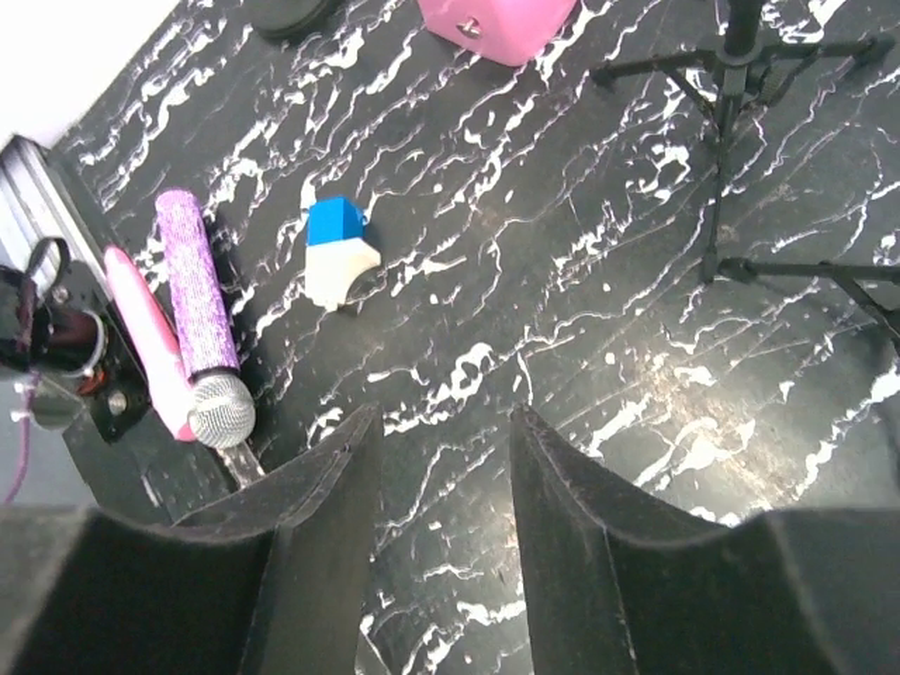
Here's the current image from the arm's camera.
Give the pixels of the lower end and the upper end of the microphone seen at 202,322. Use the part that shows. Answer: 230,447 and 172,190
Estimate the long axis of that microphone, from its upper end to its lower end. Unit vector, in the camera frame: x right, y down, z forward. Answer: x=0.36, y=0.86, z=-0.37
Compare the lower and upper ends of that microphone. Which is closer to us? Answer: The lower end
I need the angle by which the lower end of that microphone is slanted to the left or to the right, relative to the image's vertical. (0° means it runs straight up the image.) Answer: 13° to the right
